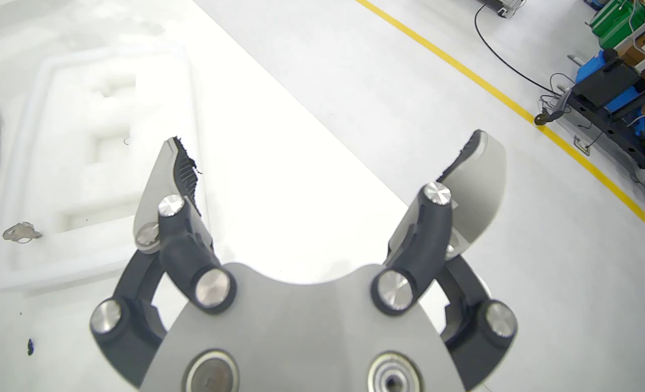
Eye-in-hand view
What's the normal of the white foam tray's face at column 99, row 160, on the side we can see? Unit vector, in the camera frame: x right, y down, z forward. (0.27, -0.26, -0.93)
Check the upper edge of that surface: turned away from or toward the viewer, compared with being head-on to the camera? Away
